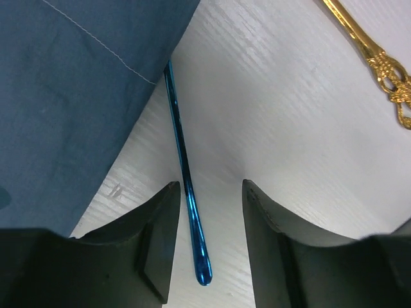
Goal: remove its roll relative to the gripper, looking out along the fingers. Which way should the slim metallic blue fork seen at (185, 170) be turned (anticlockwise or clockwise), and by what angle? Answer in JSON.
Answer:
{"turn": "clockwise", "degrees": 7}
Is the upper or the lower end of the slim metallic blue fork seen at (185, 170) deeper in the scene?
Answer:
the lower end
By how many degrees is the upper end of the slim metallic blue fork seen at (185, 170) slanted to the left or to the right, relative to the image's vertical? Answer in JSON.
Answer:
{"direction": "left", "degrees": 10}
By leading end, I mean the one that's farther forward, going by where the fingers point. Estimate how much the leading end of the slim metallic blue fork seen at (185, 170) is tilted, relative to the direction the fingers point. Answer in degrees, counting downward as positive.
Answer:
-63
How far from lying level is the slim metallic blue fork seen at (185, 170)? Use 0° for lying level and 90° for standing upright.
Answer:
1°
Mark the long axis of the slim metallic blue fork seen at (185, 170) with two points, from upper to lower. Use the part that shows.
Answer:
(166, 60) and (205, 285)
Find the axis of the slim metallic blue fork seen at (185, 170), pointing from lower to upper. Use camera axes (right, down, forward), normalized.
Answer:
(-0.13, -0.92, -0.37)
